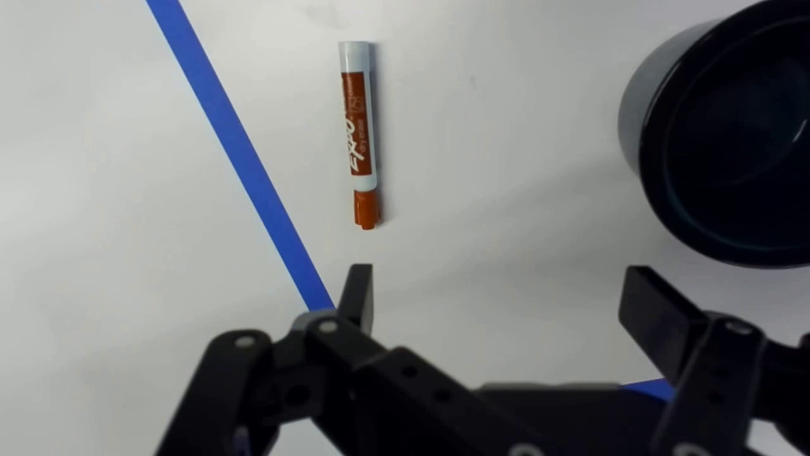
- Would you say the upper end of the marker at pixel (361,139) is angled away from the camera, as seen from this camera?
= nope
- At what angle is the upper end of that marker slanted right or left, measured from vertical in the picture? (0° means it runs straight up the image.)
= 5 degrees left
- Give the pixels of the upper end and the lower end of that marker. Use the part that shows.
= (353,41) and (368,229)
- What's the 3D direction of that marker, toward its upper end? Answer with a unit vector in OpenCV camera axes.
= (-0.05, -0.92, -0.39)
